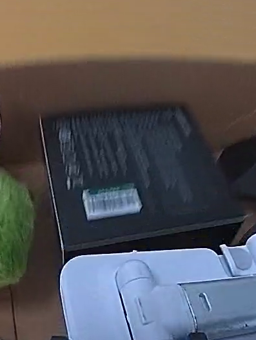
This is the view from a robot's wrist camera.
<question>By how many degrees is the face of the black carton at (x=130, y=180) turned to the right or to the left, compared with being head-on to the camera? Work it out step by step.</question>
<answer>Normal (right, down, forward): [0.11, -0.66, -0.74]
Result: to the right by 8°</answer>
